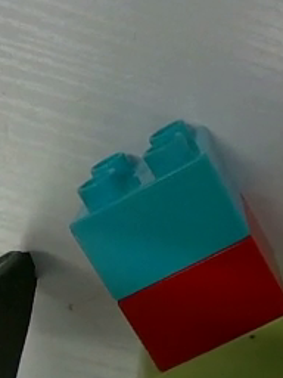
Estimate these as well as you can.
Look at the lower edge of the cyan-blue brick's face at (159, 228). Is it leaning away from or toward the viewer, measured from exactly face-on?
Away.
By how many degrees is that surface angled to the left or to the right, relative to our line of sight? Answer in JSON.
{"direction": "left", "degrees": 3}
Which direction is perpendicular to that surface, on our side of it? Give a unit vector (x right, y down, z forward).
x=-0.09, y=0.27, z=-0.96
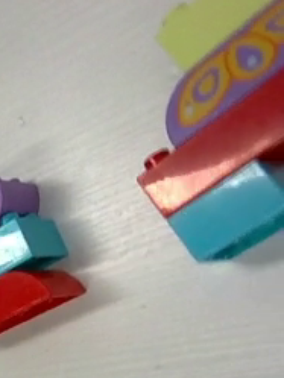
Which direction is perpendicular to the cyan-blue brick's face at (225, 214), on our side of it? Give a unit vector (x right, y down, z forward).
x=-0.36, y=-0.02, z=-0.93
